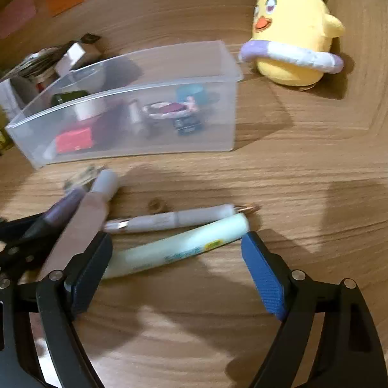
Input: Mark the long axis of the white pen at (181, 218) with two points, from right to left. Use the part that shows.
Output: (258, 205) and (103, 228)
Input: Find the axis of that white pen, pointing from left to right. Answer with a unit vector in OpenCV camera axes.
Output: (0.99, -0.16, 0.02)
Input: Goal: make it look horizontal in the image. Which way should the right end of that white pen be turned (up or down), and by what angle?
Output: turn it 9 deg down
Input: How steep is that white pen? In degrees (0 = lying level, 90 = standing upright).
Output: 1 deg
